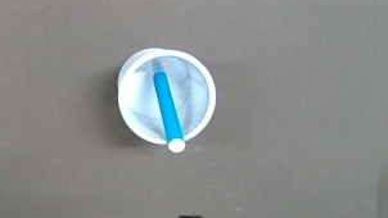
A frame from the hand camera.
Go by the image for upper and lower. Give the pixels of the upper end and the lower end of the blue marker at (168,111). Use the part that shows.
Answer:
(158,71) and (178,152)
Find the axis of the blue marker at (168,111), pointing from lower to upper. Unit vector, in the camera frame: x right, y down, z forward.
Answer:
(-0.20, -0.71, 0.67)
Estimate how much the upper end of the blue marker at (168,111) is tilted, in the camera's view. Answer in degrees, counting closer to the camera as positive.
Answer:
-43
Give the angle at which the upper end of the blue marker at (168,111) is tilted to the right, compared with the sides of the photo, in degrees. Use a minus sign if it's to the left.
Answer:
-14
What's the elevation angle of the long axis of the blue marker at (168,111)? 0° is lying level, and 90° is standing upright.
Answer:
54 degrees
